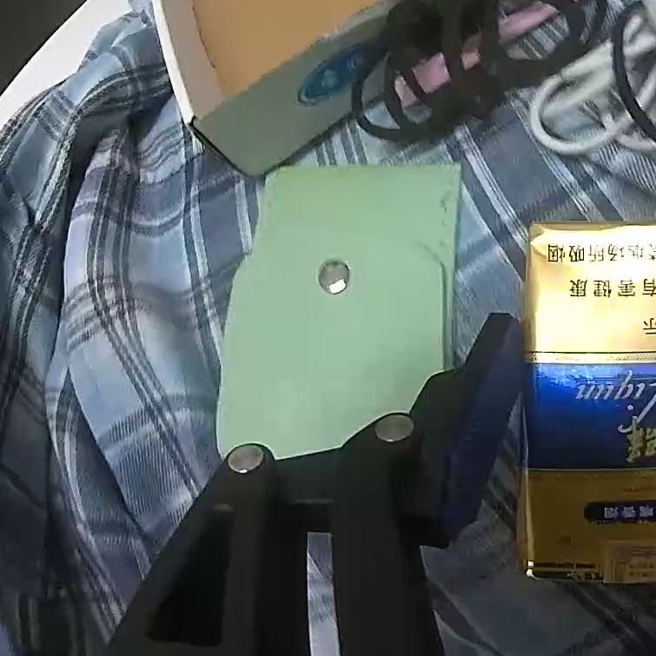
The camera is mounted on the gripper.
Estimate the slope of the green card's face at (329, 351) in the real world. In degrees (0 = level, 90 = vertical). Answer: 15°
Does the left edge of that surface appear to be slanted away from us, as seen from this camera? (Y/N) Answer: Y
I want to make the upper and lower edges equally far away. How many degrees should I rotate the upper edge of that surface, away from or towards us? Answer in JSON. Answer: {"turn": "towards", "degrees": 25}
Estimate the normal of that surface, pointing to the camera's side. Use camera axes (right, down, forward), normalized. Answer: x=-0.33, y=-0.44, z=-0.84
